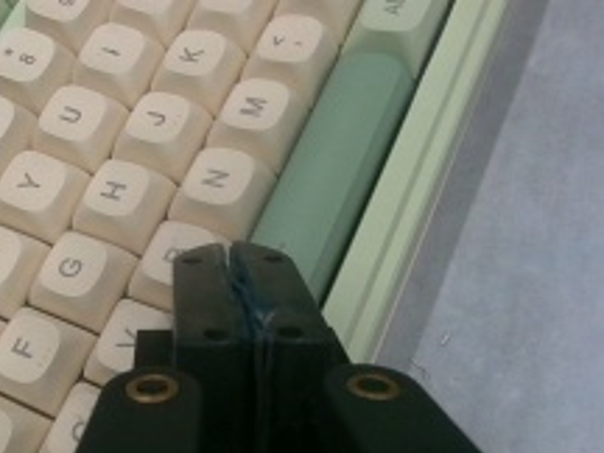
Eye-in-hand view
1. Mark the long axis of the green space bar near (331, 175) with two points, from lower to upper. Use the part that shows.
(283, 283) and (384, 54)
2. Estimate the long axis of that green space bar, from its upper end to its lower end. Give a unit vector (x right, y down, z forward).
(-0.35, 0.81, -0.46)
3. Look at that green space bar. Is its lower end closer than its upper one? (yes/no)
Yes
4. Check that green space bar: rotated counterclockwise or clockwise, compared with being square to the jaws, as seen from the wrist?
Clockwise
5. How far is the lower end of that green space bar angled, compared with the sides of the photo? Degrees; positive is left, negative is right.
24
